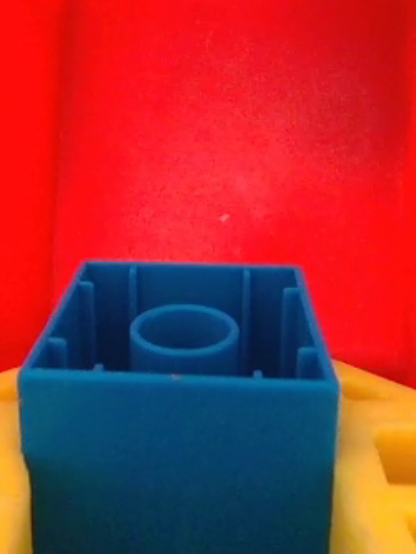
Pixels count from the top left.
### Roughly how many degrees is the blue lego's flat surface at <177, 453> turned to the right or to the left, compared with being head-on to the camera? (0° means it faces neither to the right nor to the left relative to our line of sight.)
6 degrees to the left.

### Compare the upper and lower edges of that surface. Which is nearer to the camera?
The upper edge.

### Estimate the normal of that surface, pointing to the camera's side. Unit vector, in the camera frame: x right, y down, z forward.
[-0.04, 0.37, -0.93]

